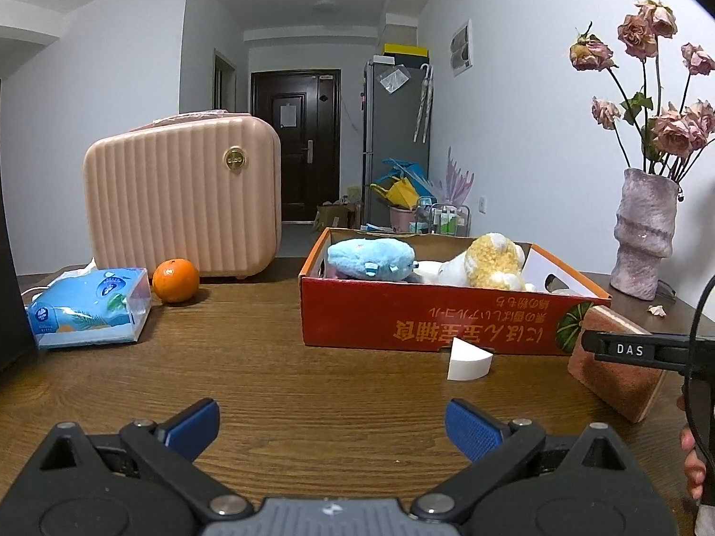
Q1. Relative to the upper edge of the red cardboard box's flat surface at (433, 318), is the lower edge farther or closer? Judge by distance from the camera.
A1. farther

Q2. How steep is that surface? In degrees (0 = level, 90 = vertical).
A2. 87 degrees

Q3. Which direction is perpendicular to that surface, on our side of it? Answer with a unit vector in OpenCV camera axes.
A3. (-0.03, 0.36, -0.93)

